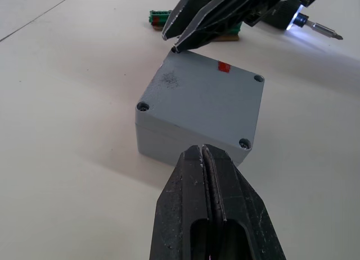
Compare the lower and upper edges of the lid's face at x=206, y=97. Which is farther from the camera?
Upper.
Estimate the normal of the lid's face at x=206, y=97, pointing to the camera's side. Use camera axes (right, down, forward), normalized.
x=0.14, y=-0.54, z=-0.83
